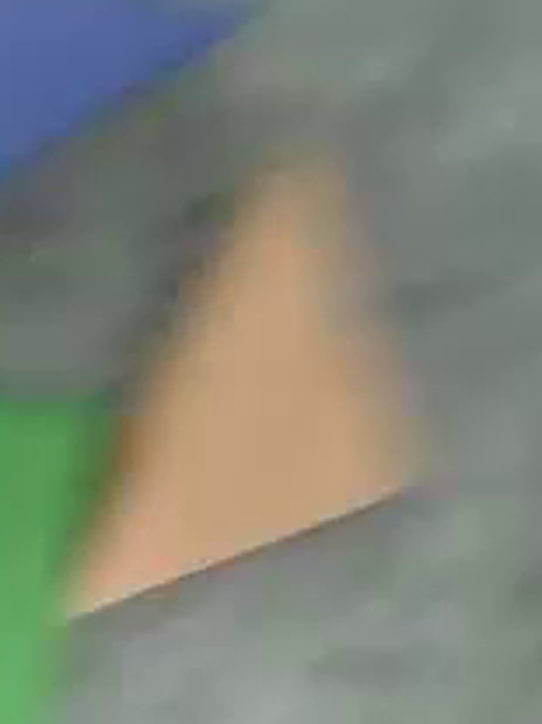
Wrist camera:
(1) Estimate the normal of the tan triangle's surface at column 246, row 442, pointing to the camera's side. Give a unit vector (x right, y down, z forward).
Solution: [0.49, 0.20, -0.85]
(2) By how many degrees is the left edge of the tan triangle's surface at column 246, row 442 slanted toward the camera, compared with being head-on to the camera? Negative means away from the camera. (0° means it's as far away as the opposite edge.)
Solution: 30
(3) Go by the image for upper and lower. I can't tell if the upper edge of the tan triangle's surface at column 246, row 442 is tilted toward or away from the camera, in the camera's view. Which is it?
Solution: toward
